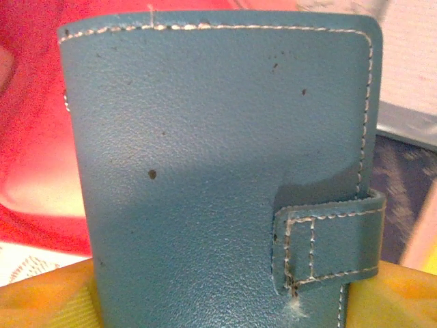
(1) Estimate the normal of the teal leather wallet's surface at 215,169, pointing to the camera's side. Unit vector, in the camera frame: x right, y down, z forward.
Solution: x=0.06, y=0.17, z=-0.98
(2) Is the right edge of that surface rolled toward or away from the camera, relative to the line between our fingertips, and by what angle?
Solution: 4° away.
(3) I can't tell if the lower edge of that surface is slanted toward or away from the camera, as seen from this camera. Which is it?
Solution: Away.
